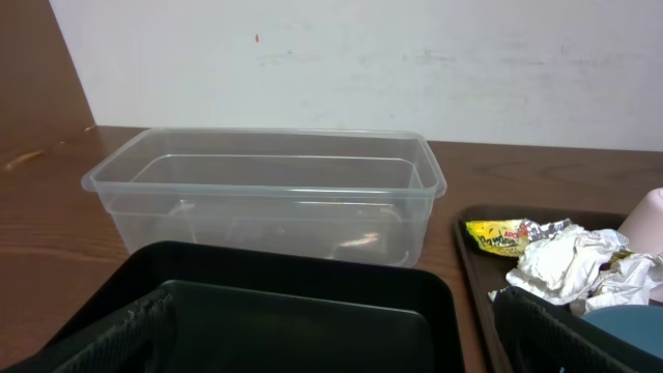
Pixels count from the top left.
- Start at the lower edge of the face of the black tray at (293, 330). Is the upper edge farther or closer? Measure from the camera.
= farther
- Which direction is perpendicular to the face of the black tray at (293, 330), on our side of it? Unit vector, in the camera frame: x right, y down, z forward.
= (0.01, -0.85, -0.52)
